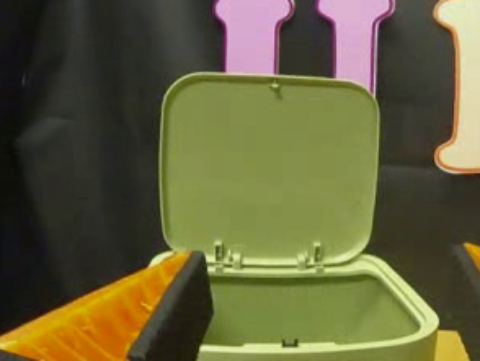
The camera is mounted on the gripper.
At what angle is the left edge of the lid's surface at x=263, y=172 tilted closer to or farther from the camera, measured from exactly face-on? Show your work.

Normal (right, down, forward): [0.08, 0.36, -0.93]
Result: 8° closer

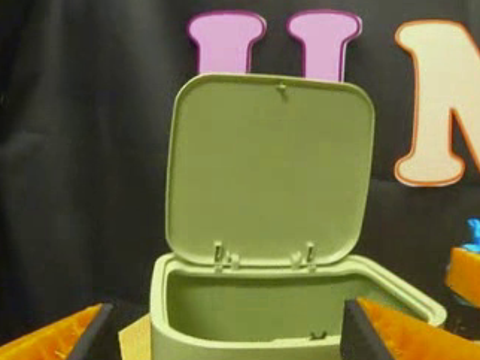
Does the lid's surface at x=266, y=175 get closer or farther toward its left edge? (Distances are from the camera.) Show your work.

Normal (right, down, forward): [0.21, 0.30, -0.93]
Result: Closer

